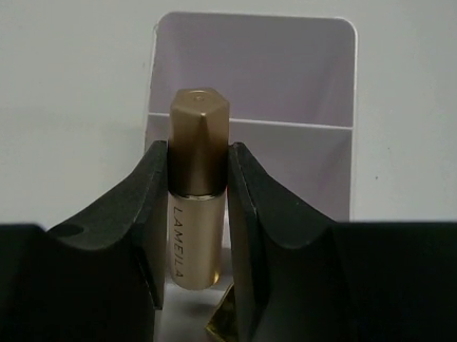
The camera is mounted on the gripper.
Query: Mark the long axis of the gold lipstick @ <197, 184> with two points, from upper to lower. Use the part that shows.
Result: <198, 89> and <196, 289>
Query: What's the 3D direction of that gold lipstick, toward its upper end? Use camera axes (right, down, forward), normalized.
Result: (0.04, -0.88, -0.48)
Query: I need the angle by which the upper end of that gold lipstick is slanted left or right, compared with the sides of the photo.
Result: 1 degree right
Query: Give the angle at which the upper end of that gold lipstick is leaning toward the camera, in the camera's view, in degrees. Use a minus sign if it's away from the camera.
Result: 33
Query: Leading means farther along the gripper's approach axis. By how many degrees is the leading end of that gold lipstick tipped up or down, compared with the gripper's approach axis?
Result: 59 degrees up
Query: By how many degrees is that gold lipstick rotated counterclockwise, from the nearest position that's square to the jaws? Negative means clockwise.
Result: -1
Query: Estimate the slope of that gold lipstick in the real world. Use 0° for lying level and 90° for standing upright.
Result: 54 degrees
